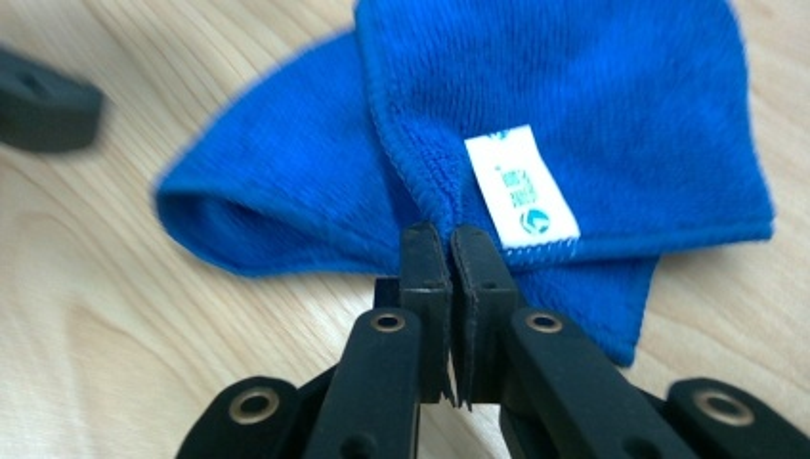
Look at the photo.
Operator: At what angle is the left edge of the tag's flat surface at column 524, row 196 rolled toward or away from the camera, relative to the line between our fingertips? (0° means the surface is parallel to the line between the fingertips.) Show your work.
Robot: Normal (right, down, forward): [0.01, -0.47, -0.88]
Line between the fingertips: [1.00, 0.01, 0.01]
Result: 0°
